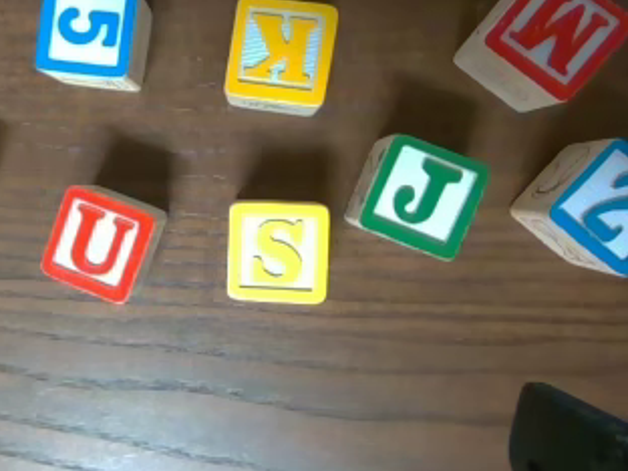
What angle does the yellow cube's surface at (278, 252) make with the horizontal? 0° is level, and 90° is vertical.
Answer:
1°.
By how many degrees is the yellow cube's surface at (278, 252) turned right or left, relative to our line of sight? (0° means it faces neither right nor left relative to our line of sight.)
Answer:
1° right.
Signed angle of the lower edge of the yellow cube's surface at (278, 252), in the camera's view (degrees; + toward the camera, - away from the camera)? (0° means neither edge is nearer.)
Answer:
-6
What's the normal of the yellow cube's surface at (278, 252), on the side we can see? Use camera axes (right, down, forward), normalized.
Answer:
x=0.07, y=0.07, z=-0.99
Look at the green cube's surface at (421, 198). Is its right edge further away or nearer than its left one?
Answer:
Further away.
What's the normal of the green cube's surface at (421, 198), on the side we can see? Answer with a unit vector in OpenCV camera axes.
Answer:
x=0.08, y=0.06, z=-0.99
